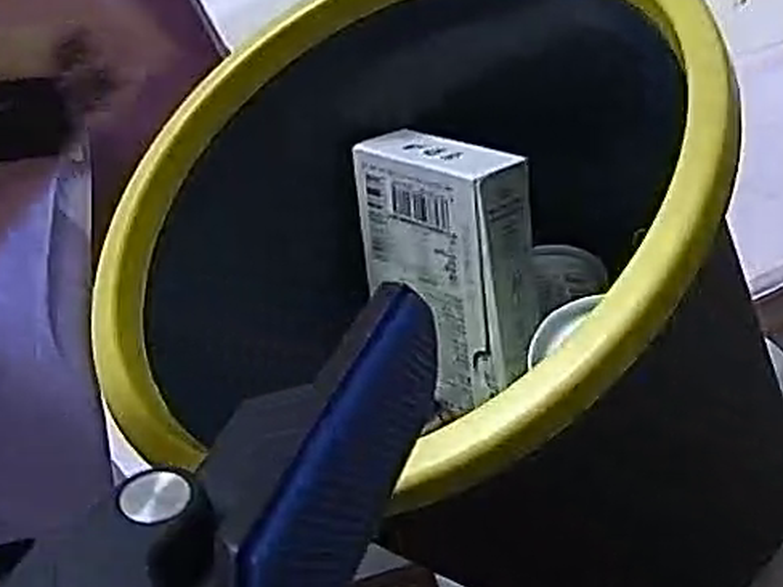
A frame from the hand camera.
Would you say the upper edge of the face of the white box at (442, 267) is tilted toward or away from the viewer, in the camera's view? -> toward the viewer
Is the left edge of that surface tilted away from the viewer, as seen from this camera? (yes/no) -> yes
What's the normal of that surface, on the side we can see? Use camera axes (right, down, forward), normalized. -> [-0.71, 0.36, -0.60]
